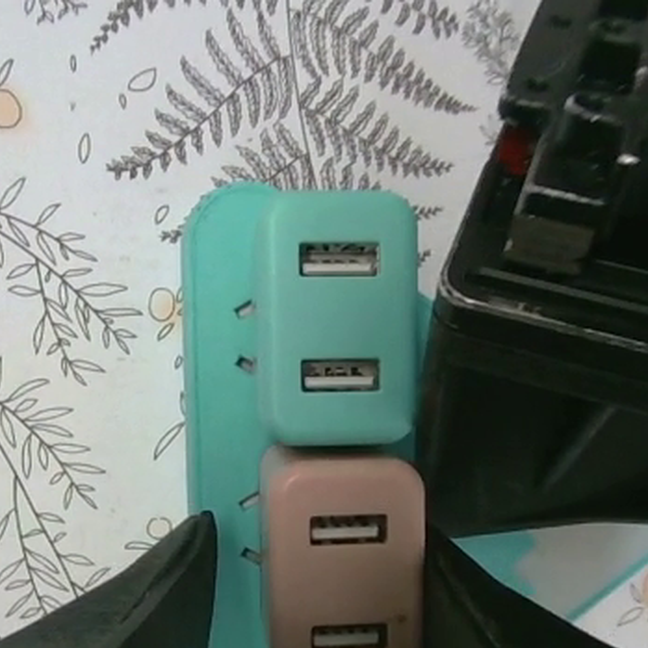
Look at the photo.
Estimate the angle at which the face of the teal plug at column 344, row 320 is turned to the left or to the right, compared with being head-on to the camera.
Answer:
6° to the right.
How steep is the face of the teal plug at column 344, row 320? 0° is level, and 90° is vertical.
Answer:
14°.
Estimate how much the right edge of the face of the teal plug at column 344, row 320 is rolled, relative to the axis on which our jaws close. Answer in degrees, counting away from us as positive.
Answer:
5
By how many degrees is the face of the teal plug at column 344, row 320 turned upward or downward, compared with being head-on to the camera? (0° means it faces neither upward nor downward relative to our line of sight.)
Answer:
8° upward.
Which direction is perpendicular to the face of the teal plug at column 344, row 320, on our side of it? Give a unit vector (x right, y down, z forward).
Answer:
(0.08, -0.14, -0.99)
